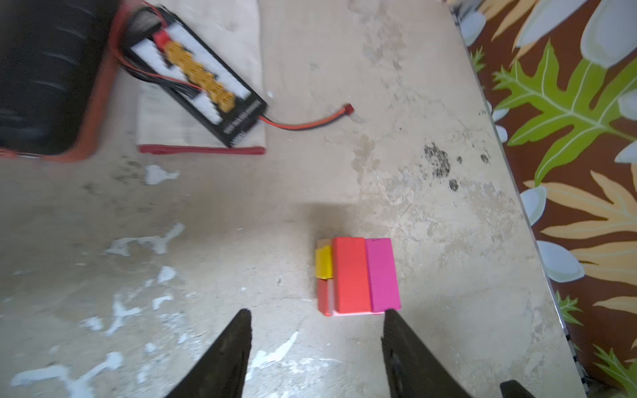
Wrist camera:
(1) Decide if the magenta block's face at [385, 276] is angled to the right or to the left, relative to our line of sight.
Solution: right
